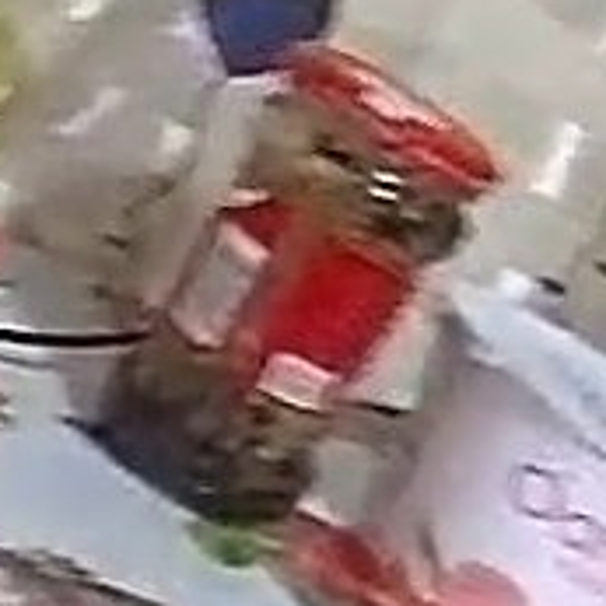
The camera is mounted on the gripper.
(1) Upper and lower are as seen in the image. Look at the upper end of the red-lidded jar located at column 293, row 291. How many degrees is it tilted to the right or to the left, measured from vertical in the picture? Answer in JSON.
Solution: {"direction": "right", "degrees": 30}
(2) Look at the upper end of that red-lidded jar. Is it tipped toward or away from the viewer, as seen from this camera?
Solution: Toward
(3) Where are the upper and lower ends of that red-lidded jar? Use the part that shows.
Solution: column 410, row 88 and column 172, row 496
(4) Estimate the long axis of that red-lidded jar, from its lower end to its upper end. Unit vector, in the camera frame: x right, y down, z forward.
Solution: (0.51, -0.83, -0.23)
